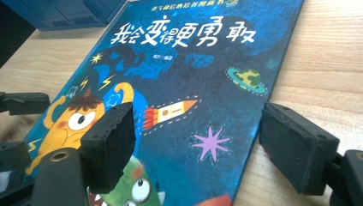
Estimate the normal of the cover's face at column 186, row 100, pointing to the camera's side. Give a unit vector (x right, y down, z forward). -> (-0.42, -0.48, -0.77)
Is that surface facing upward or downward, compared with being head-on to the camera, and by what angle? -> up by 32°
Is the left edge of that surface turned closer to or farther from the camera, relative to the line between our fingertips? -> farther
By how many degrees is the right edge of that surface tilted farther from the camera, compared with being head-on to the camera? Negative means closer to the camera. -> -27
